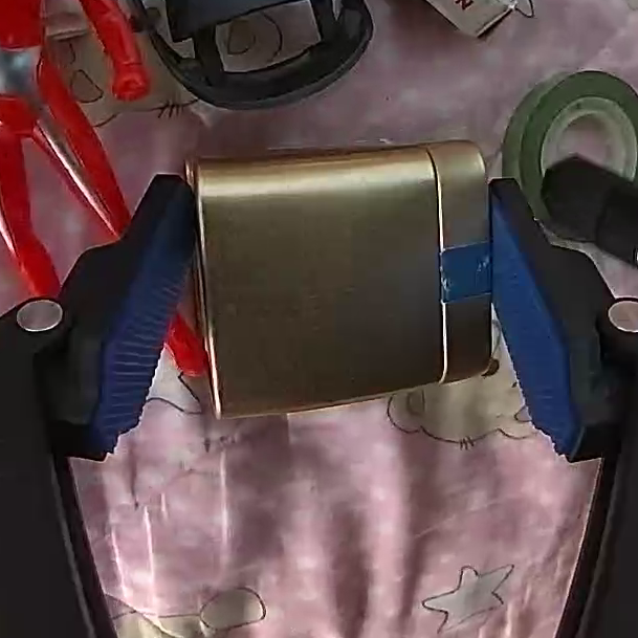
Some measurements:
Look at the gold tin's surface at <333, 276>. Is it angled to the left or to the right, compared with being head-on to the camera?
To the right

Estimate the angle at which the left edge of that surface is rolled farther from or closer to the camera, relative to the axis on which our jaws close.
Closer to the camera by 8 degrees

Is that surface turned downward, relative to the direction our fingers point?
No

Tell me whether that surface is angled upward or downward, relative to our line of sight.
Downward

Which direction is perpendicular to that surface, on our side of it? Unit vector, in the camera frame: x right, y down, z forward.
[0.13, 0.31, -0.94]

